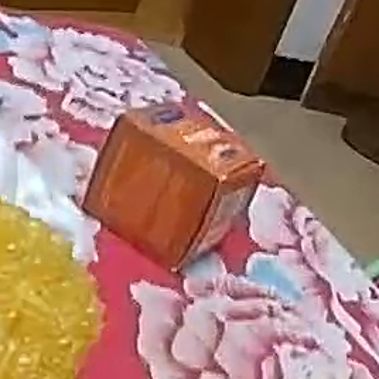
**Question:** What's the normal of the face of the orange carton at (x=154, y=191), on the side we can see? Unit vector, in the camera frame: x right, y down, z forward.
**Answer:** [-0.43, 0.20, -0.88]

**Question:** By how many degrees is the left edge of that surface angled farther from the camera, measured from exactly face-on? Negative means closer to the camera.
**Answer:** 28

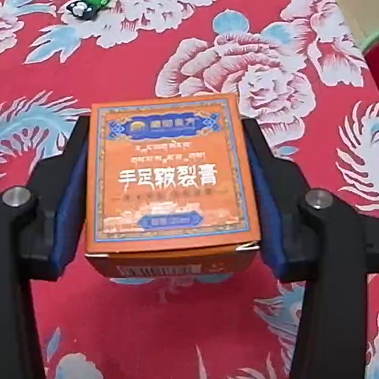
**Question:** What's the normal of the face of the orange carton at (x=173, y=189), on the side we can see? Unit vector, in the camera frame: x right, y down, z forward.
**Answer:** [-0.01, -0.39, -0.92]

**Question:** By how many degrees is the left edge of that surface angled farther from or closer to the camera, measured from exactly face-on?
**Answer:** farther by 3 deg

